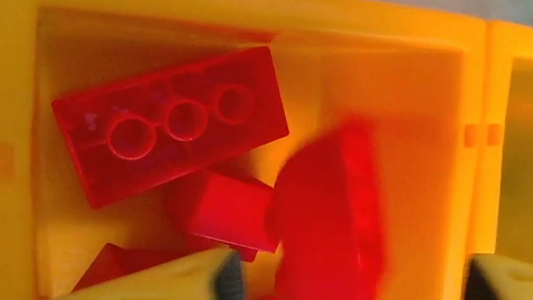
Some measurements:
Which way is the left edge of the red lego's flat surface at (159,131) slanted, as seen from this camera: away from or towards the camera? Towards
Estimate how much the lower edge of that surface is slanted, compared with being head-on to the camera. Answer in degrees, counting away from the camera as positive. 8
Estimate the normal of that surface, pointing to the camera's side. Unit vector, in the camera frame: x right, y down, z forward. x=0.43, y=0.16, z=-0.89
